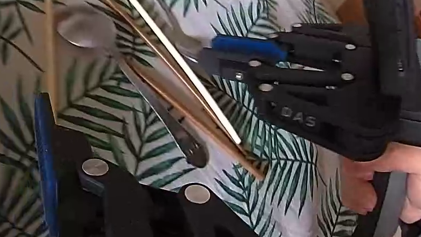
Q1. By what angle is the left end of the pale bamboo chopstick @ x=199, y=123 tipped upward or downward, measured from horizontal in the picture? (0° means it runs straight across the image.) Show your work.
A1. Ends: left x=131, y=68; right x=264, y=177
Result: up by 39°

